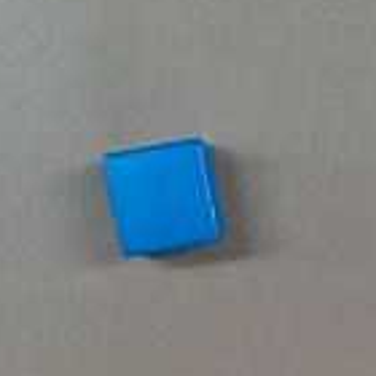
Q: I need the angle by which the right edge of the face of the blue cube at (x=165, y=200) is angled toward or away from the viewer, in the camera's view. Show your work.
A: Normal (right, down, forward): [-0.12, -0.01, -0.99]
Result: 8° toward the viewer
